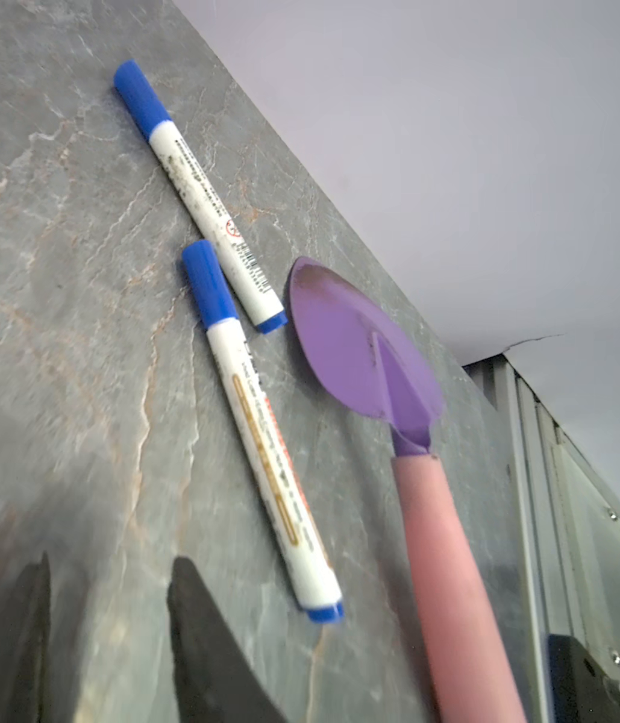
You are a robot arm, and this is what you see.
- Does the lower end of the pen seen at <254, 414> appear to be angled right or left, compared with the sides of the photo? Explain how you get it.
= Ends: lower <329, 622>; upper <192, 244>
Result: right
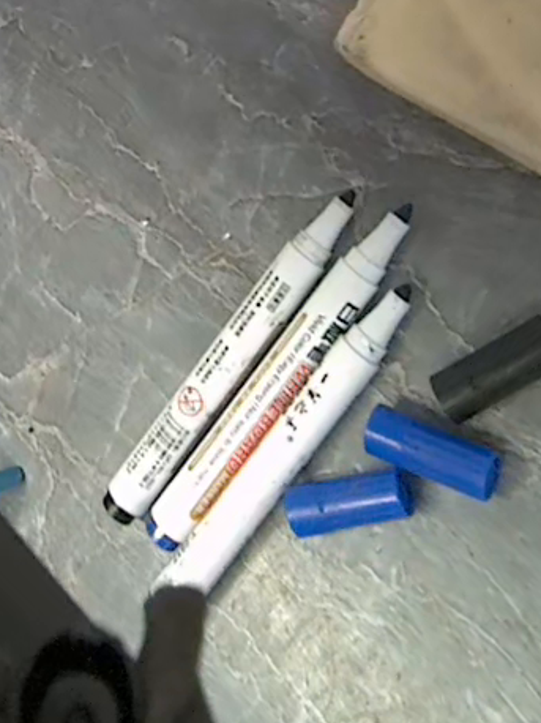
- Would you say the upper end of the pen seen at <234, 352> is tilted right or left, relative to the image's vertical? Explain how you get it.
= Ends: upper <356, 192>; lower <111, 515>
Result: right
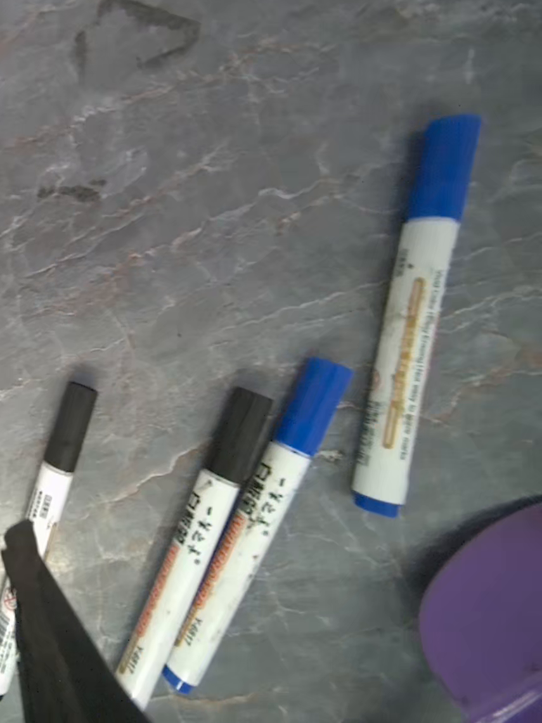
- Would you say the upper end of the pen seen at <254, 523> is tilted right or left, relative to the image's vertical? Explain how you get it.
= Ends: upper <332, 362>; lower <174, 688>
Result: right
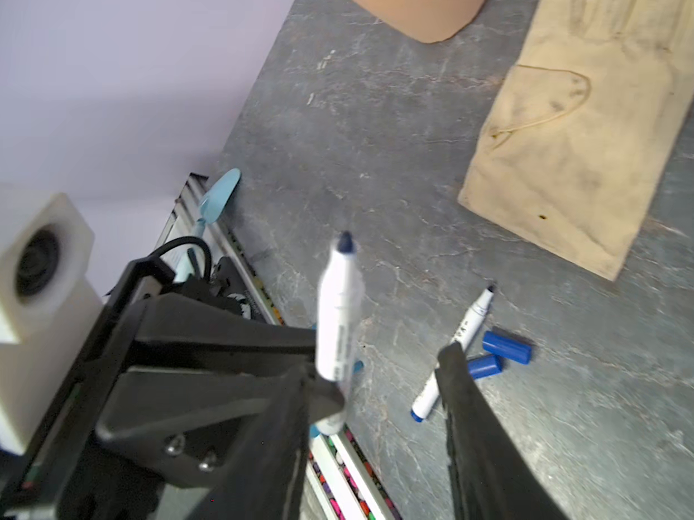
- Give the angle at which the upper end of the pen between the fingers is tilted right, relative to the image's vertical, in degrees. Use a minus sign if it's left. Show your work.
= Ends: upper <343, 231>; lower <332, 407>
Result: 4
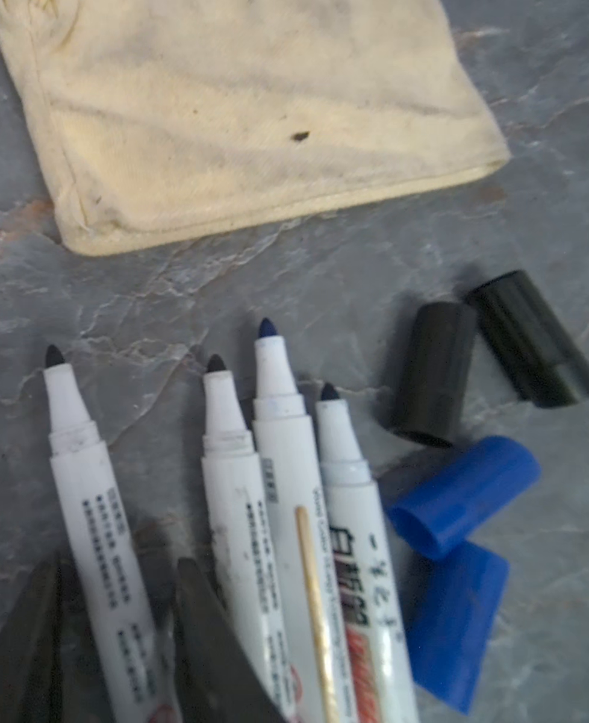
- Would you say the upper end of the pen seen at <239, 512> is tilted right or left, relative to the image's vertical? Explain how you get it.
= Ends: upper <213, 355>; lower <273, 719>
Result: left
